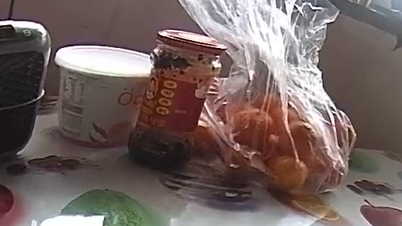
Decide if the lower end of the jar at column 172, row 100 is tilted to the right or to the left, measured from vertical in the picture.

Left

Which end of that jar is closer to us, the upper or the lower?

Upper

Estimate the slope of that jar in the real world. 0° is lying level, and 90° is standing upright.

89°

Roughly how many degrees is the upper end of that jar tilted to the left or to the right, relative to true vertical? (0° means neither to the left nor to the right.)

Left by 1°

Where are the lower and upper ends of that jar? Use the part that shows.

column 155, row 168 and column 192, row 33

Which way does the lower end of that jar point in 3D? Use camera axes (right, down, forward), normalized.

(-0.25, 0.93, 0.28)

